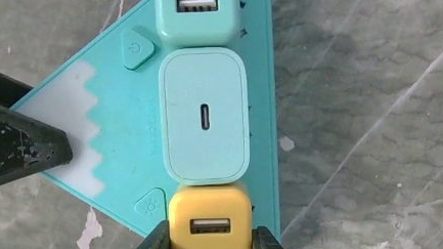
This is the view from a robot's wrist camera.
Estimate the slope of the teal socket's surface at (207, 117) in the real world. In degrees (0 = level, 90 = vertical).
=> 24°
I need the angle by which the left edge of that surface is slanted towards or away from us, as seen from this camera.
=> 6° away
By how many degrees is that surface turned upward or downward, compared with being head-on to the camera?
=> 3° up
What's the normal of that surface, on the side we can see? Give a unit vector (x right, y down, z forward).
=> (-0.07, -0.03, -1.00)
